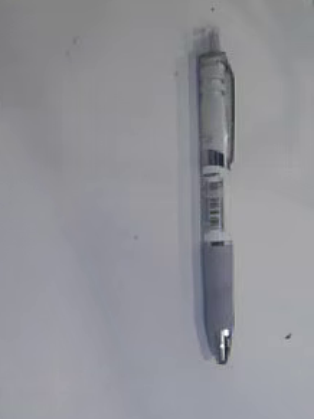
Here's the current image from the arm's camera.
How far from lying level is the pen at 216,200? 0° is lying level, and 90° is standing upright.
0°
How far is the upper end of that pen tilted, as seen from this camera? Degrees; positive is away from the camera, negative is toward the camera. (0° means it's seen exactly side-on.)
4
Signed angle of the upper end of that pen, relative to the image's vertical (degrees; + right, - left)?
-1
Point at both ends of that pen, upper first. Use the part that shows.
213,29 and 219,363
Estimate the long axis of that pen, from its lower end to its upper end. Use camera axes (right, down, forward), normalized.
(-0.05, -1.00, 0.06)
